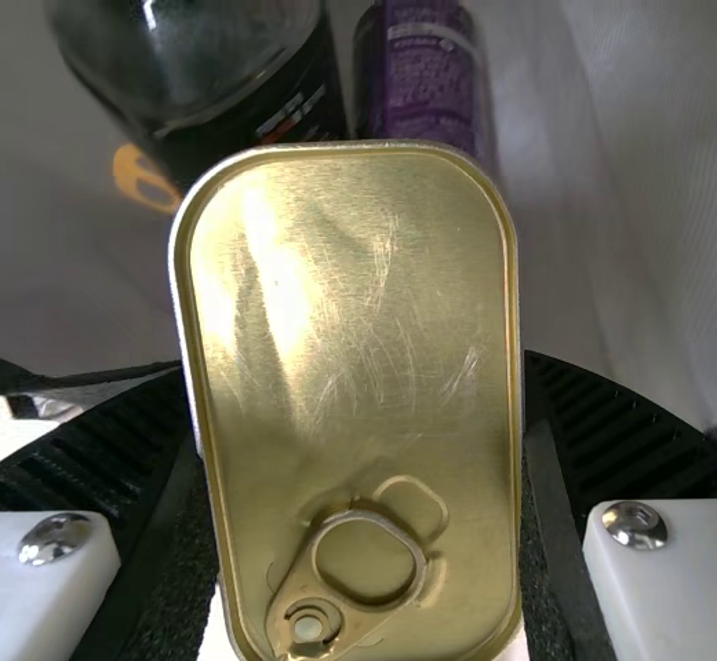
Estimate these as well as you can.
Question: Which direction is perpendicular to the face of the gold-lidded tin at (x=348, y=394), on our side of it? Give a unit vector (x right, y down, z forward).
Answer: (0.00, 0.12, -0.99)

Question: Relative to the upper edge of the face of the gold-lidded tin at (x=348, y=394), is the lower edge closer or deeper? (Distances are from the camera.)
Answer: deeper

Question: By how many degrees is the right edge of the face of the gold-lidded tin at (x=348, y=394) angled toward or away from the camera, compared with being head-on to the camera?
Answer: toward by 1°

